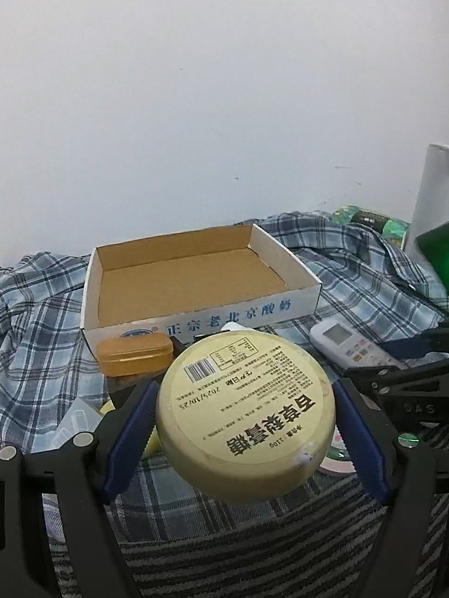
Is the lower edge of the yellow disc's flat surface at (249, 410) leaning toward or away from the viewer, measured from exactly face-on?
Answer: toward
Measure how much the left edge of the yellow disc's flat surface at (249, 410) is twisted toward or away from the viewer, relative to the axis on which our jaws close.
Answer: toward by 1°
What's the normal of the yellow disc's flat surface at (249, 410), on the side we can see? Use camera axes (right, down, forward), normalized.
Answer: x=-0.02, y=-0.74, z=-0.67
